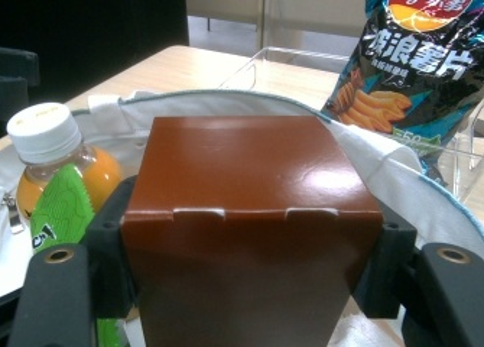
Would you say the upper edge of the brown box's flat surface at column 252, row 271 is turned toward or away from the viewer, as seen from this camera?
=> Toward.
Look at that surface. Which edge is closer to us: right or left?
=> Left.
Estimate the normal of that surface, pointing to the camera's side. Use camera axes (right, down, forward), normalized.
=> [0.11, 0.54, -0.84]
